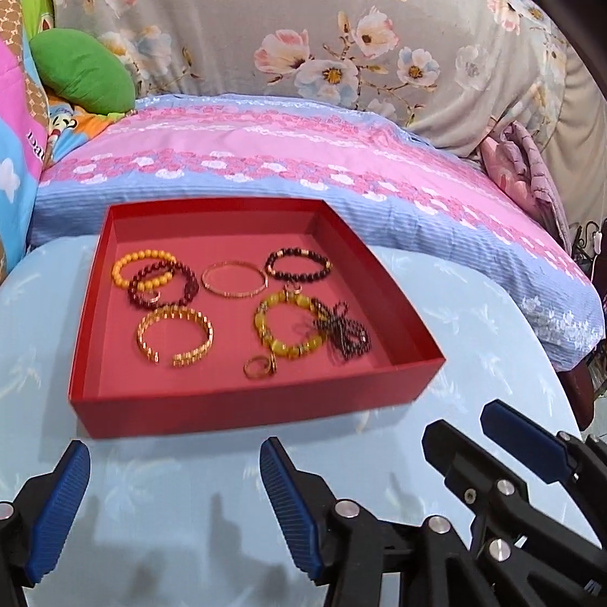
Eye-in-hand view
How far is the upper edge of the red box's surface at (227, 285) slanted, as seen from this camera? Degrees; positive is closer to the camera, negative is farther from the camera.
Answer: -51
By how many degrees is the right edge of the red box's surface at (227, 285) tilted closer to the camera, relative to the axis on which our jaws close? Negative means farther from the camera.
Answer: 4
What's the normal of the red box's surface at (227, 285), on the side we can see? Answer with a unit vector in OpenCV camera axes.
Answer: [0.22, -0.74, -0.63]
